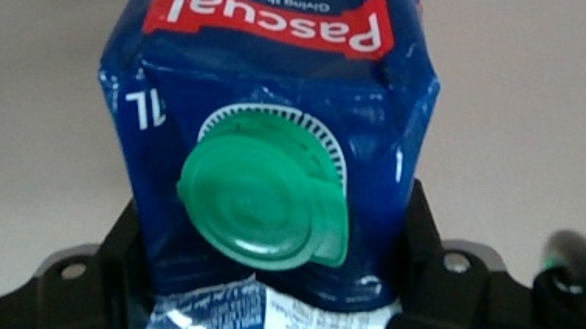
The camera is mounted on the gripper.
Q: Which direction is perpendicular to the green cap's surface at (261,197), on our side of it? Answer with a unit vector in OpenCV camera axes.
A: [-0.15, 0.51, -0.85]
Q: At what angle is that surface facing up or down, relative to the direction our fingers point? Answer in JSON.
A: {"direction": "down", "degrees": 7}
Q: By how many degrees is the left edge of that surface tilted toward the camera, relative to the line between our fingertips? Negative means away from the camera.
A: -7
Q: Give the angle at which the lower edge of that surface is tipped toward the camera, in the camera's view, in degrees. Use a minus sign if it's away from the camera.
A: -34
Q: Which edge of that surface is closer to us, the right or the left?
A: right
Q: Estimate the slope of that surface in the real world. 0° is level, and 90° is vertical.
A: 13 degrees
